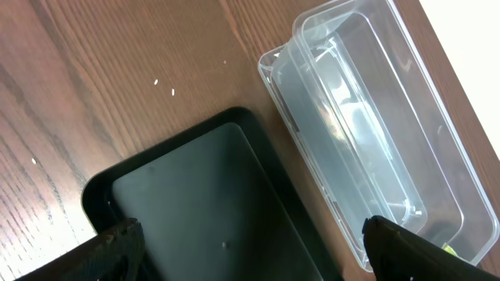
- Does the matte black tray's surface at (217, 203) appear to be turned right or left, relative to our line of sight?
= right
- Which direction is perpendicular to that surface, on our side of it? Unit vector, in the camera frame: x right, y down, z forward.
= [0.30, -0.12, -0.95]
